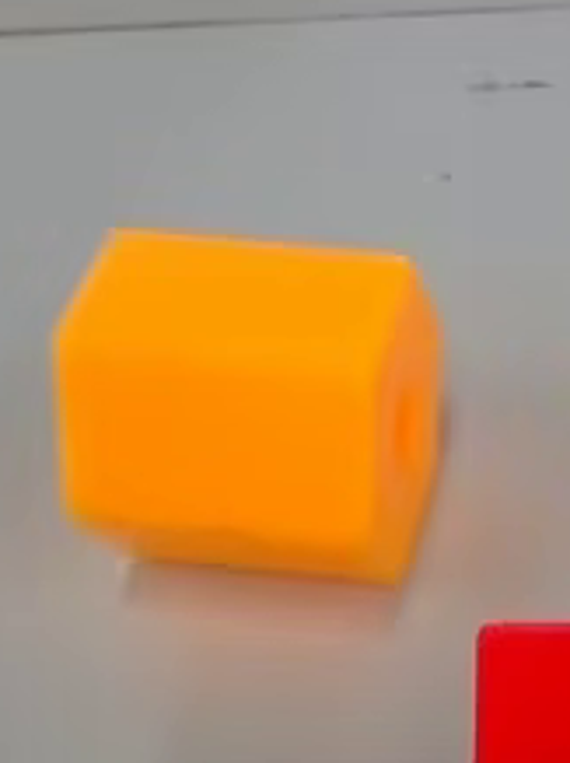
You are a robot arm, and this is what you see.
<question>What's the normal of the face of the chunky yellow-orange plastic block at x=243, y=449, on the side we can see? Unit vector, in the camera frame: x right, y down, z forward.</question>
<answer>x=-0.24, y=0.39, z=-0.89</answer>
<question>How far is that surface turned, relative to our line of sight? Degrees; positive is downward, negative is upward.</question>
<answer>27</answer>
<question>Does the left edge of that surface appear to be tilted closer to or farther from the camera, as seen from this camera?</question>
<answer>Farther</answer>
